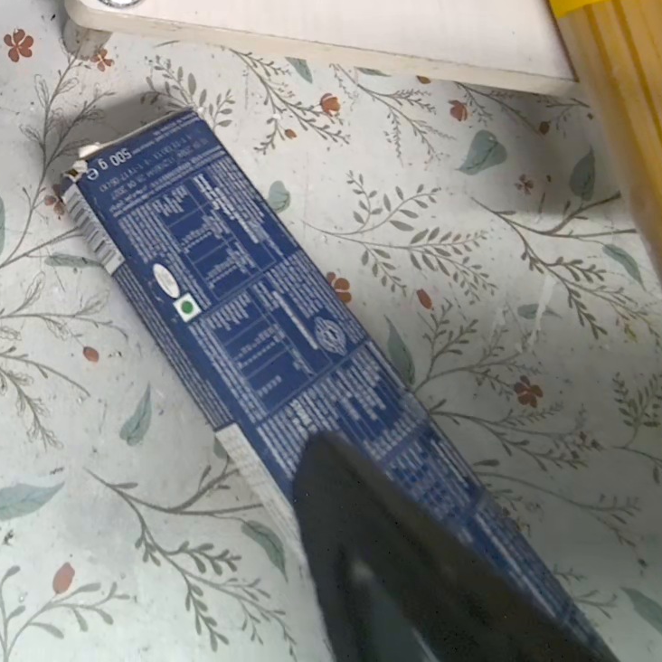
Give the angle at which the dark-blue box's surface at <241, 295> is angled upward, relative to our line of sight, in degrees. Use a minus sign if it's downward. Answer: 13
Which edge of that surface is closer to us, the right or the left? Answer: left
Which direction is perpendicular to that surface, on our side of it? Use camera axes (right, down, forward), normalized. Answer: (0.59, -0.17, -0.79)
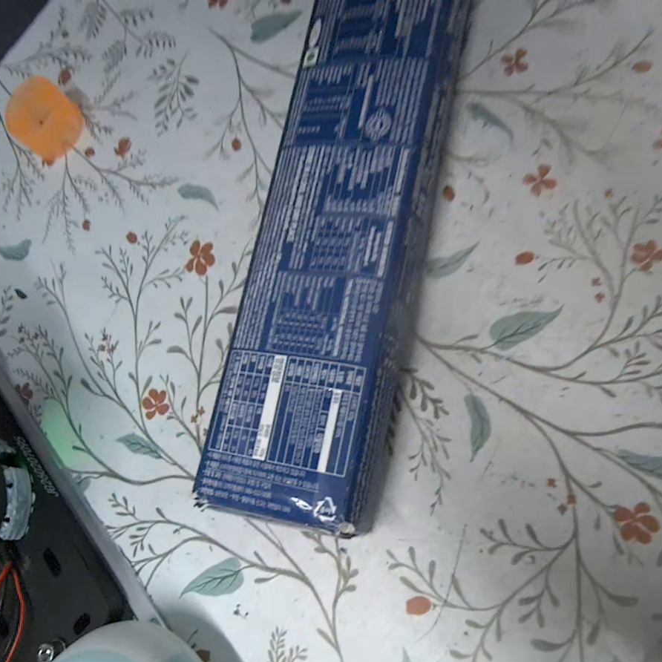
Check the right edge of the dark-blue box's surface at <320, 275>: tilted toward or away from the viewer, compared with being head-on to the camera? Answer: toward
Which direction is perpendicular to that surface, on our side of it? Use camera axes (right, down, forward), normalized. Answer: (-0.40, -0.36, -0.84)
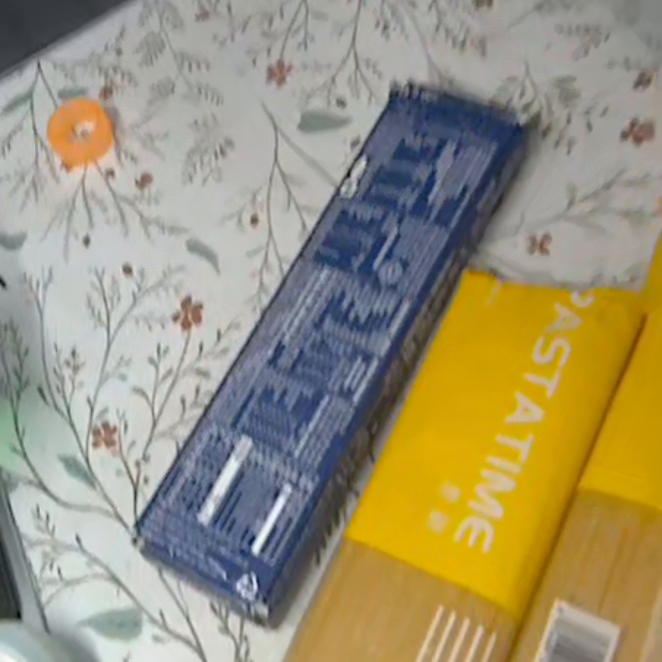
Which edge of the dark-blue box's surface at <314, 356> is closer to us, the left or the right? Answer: right
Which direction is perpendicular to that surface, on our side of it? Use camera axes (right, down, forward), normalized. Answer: (-0.19, -0.49, -0.85)
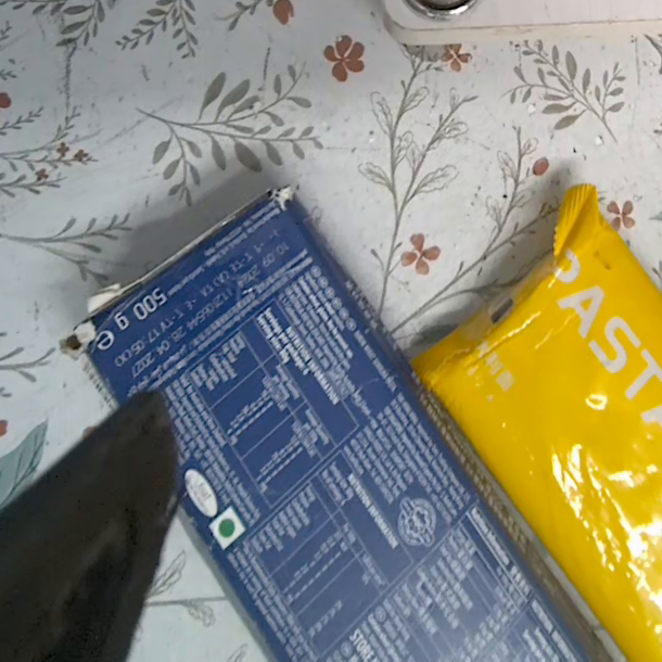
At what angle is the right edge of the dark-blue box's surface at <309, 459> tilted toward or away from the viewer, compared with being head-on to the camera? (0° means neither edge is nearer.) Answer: 4° toward
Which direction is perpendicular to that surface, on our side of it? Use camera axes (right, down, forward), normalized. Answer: (-0.05, 0.06, -1.00)
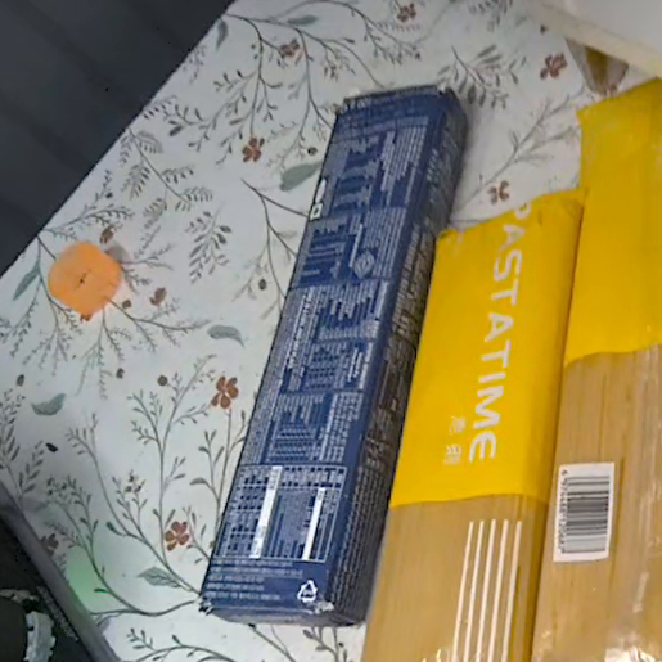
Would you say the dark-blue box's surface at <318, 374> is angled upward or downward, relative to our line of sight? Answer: up
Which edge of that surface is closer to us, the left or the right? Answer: right
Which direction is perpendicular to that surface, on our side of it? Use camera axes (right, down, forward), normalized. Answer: (-0.59, -0.47, -0.66)
